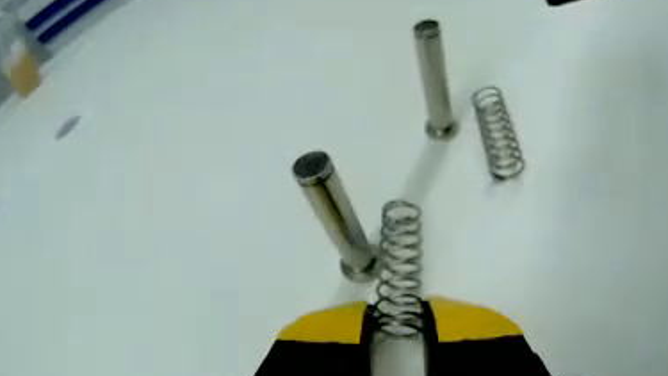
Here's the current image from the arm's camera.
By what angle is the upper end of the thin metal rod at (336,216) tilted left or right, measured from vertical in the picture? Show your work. Ends: upper (306,153); lower (368,277)
Result: 26 degrees left.
